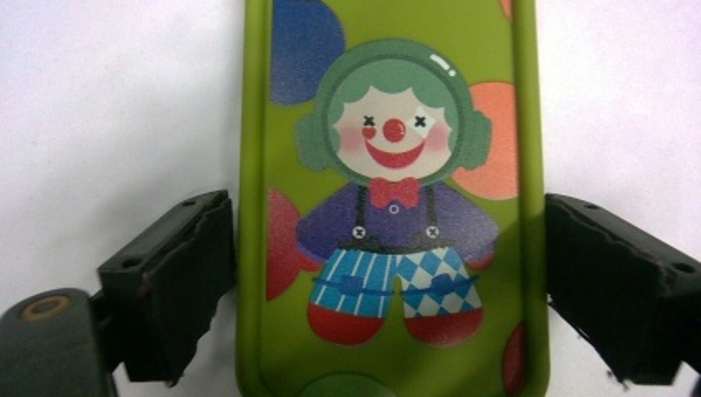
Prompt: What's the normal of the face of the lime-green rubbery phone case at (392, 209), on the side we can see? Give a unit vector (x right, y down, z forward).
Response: x=-0.01, y=-0.08, z=-1.00

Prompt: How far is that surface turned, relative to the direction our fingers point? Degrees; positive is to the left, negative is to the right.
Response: 1

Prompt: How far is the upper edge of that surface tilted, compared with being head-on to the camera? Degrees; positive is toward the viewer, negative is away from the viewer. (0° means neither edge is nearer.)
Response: -3

